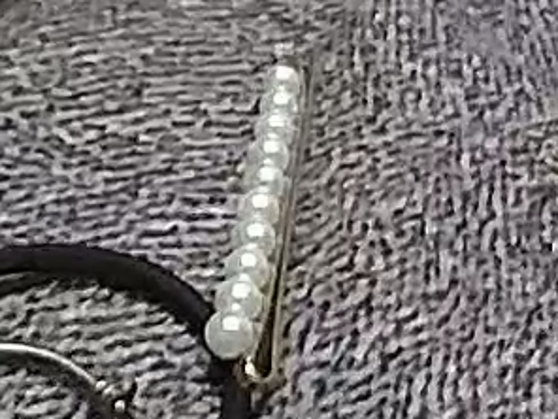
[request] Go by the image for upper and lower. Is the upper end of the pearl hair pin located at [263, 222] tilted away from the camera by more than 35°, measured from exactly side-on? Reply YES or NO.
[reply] YES
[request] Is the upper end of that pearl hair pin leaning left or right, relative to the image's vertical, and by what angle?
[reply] 10° right
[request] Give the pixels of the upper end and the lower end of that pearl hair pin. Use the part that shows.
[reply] [289, 61] and [233, 383]
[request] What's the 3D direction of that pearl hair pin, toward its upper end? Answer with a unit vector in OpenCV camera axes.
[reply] (0.11, -0.67, 0.74)
